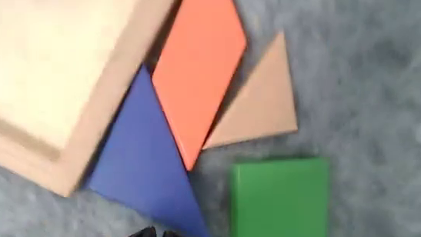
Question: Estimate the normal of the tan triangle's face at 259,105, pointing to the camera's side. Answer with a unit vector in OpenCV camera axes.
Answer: [0.10, -0.02, -0.99]

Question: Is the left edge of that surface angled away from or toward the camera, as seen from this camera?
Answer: toward the camera

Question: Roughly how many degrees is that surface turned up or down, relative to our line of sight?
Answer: 3 deg up

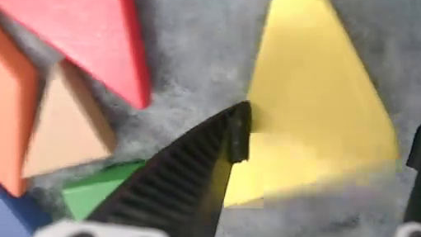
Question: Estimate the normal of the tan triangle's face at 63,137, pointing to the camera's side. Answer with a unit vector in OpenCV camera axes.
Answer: [-0.14, 0.54, -0.83]

